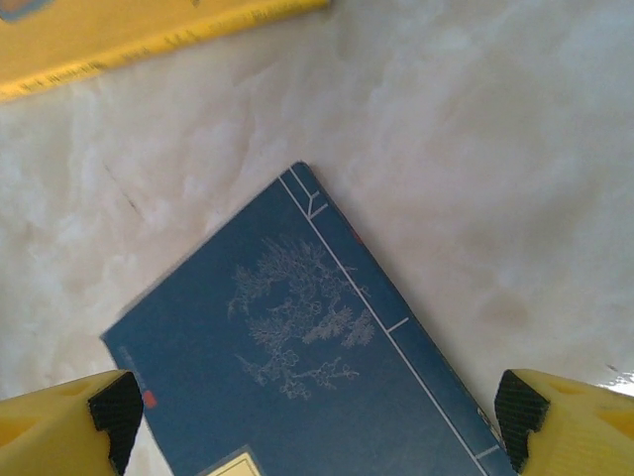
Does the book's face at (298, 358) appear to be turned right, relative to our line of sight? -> no
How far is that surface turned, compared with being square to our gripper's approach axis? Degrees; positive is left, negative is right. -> 22
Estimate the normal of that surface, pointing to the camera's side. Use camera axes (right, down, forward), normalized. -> [-0.34, 0.02, -0.94]
